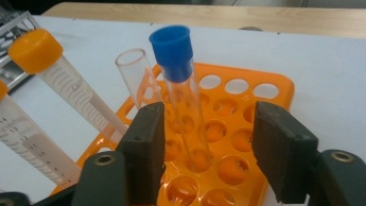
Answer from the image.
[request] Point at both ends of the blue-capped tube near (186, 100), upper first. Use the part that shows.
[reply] (167, 26) and (204, 170)
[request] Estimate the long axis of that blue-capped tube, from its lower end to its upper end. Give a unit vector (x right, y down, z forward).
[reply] x=-0.20, y=-0.74, z=-0.64
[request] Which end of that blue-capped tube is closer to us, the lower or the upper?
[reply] The upper end
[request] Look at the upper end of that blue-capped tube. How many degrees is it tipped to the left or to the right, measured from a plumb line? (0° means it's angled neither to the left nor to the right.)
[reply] 4° to the right
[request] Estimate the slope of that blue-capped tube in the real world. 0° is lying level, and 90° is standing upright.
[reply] 84°
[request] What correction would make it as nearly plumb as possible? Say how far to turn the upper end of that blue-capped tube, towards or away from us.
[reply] Turn it 4° towards us
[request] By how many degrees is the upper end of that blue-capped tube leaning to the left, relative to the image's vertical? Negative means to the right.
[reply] 14
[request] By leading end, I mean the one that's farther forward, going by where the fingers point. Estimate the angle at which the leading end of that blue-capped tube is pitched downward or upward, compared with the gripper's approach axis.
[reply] 62° downward
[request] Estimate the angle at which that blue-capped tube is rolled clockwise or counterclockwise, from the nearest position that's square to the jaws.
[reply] 12° counterclockwise
